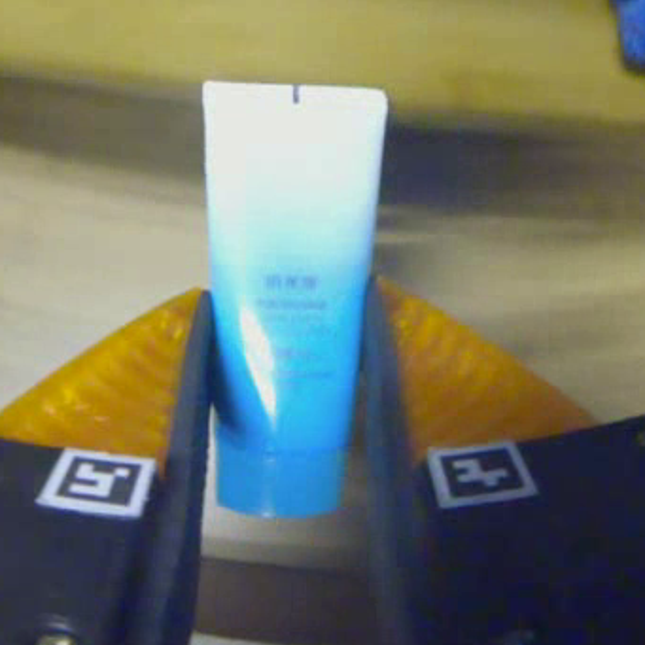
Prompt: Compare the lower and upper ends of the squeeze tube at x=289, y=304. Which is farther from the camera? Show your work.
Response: Ends: upper x=300, y=85; lower x=277, y=518
Axis, lower to upper (right, down, forward): [0.05, -0.92, -0.40]
Result: lower

